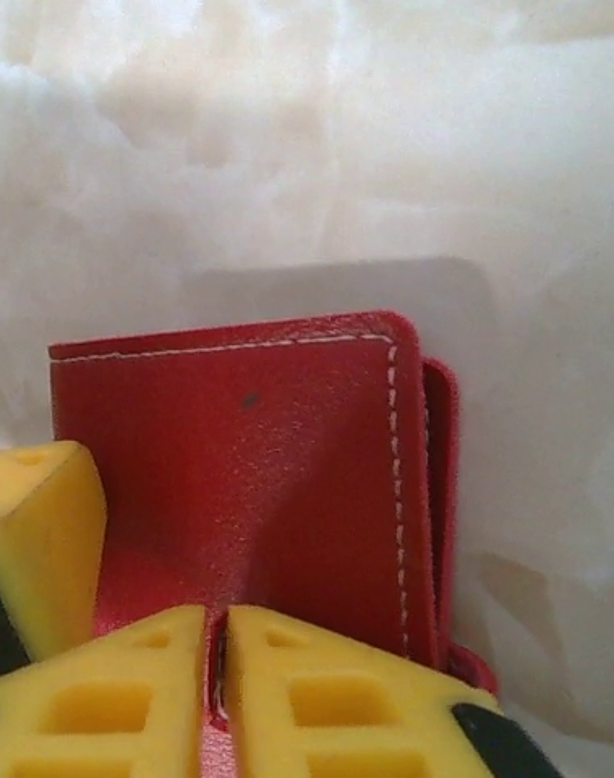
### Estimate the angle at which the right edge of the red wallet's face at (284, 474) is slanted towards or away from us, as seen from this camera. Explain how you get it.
Normal (right, down, forward): (-0.46, 0.10, -0.88)
Result: Towards by 30 degrees.

